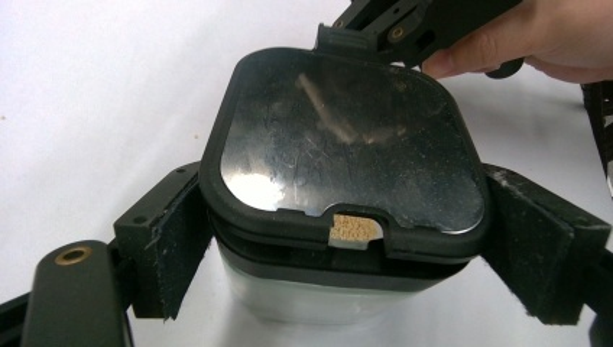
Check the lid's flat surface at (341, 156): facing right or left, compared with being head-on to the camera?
right
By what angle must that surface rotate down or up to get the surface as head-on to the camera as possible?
turn it 37° down
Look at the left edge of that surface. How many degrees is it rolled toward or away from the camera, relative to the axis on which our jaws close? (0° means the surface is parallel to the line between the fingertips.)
7° toward the camera
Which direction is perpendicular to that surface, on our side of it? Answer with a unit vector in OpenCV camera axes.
x=0.12, y=-0.54, z=-0.83
